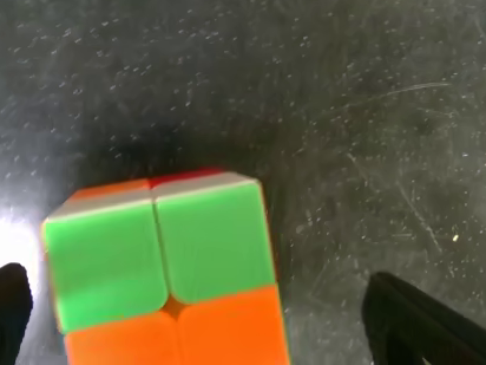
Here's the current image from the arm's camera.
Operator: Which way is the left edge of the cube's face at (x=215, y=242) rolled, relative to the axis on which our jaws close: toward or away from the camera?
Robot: Toward
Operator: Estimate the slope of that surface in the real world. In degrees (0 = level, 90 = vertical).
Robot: 1°
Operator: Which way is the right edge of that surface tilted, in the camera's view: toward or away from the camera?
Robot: Away
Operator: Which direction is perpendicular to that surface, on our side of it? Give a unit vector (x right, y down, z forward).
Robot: (0.25, 0.06, -0.97)
